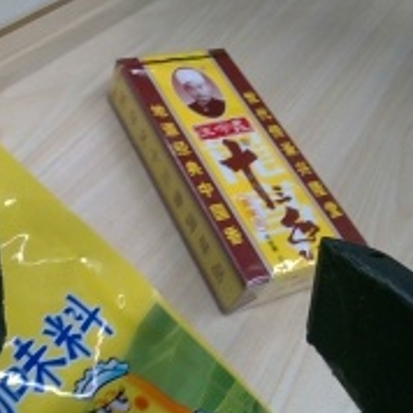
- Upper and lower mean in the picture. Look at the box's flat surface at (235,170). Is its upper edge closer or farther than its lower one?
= Farther
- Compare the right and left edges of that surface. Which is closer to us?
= Left
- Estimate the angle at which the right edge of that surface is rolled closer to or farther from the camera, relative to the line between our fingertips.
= 10° farther
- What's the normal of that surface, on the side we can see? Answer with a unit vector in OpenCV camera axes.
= (0.31, -0.60, -0.74)
